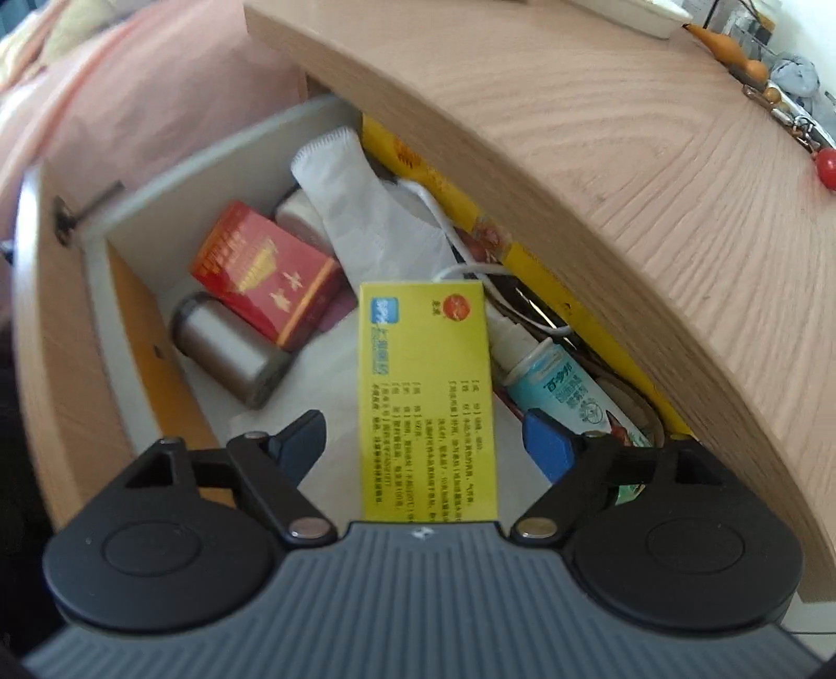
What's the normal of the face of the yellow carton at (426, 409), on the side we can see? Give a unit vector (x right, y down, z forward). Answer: x=0.01, y=-0.26, z=-0.97
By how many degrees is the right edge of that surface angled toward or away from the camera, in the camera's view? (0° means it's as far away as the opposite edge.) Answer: Away from the camera by 2 degrees.
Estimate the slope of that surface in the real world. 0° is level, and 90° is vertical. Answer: 9 degrees.
